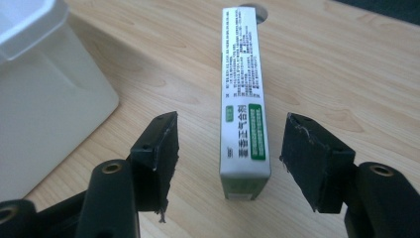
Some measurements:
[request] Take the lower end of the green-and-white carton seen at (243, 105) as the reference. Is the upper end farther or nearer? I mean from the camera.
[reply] Farther
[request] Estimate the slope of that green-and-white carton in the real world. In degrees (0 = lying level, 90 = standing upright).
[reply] 1°
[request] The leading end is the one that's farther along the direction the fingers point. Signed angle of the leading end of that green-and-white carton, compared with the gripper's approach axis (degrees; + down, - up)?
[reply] -46
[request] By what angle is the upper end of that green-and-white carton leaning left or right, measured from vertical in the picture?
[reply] Left by 2°
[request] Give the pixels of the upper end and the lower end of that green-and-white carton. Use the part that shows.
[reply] (239, 6) and (246, 199)
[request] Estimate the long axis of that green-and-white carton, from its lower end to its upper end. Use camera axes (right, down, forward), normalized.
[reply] [0.04, -0.89, 0.46]
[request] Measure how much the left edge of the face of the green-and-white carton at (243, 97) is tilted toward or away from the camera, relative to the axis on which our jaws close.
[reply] Away from the camera by 4°
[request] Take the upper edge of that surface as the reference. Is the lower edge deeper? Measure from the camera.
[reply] No
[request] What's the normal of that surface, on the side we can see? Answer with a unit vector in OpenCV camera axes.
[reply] [-0.07, -0.46, -0.88]
